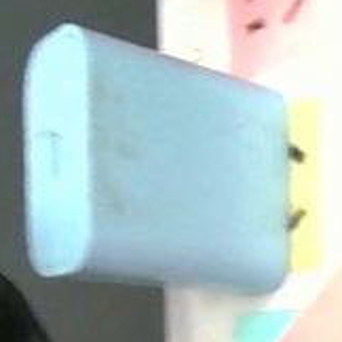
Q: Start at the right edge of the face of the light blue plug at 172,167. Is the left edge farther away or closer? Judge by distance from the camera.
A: closer
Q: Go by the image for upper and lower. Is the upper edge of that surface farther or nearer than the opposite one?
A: farther
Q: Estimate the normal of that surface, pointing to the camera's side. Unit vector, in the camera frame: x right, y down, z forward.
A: [0.46, -0.19, -0.87]
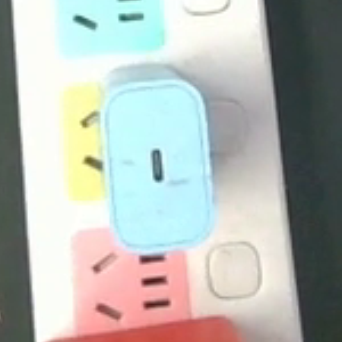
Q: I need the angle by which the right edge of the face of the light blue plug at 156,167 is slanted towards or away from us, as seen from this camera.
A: away by 8 deg
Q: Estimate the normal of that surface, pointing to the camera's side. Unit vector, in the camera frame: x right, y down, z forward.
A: [0.16, 0.18, -0.97]
